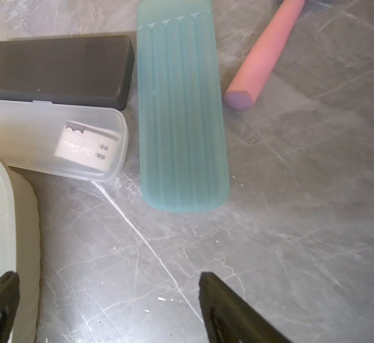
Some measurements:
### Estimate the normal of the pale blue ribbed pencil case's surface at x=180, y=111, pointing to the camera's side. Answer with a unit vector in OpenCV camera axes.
[0.13, -0.15, -0.98]

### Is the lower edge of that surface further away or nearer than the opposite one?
Nearer

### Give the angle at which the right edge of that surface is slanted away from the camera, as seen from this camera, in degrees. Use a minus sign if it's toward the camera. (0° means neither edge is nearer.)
5

